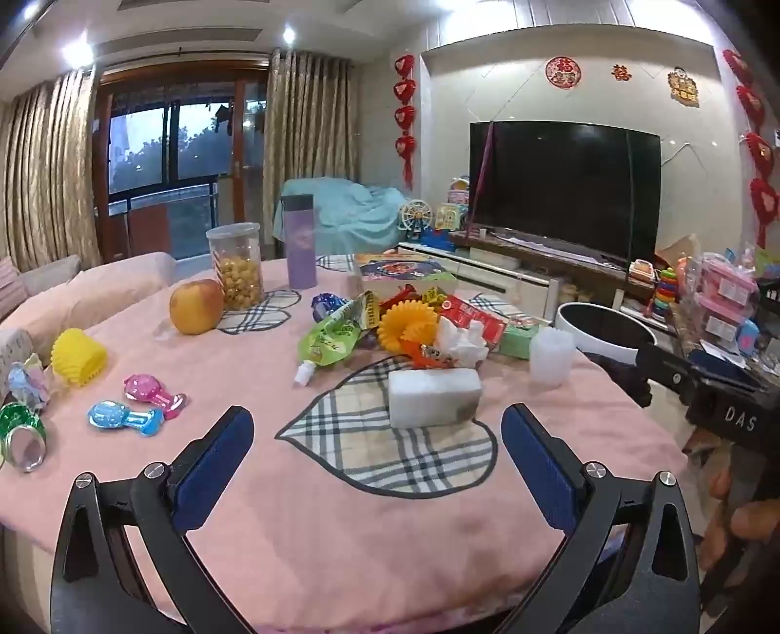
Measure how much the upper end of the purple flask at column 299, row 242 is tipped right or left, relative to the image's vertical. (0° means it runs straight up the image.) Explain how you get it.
Ends: upper column 297, row 194; lower column 302, row 289
Result: left by 3 deg

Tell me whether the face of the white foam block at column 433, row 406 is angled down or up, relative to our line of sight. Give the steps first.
Normal (right, down, forward): [0.10, 0.44, -0.89]
Result: down

